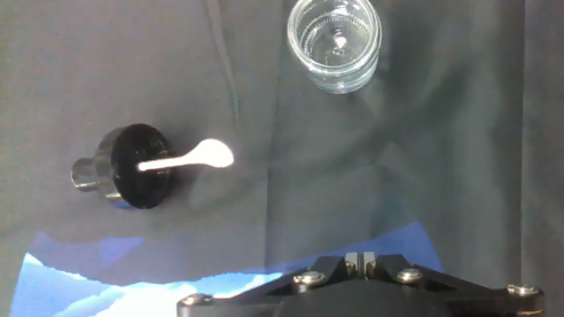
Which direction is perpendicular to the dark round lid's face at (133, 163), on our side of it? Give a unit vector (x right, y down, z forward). [0.89, -0.07, -0.45]
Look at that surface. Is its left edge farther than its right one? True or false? False
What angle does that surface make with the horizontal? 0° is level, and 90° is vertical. 72°
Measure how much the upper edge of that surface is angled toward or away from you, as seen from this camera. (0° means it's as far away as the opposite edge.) 5° away
